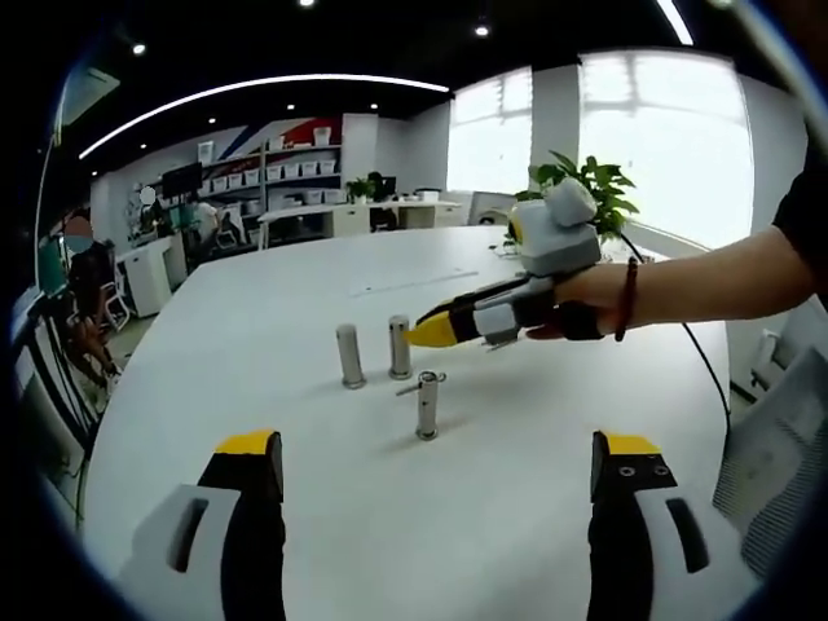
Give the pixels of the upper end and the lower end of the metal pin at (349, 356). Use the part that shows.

(344, 324) and (355, 389)

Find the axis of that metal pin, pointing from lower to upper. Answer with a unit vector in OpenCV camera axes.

(0.00, -0.91, -0.42)

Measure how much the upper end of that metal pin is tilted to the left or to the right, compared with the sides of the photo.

9 degrees to the left

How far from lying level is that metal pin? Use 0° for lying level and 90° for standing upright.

89 degrees

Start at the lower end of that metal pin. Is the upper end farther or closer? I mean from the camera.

closer

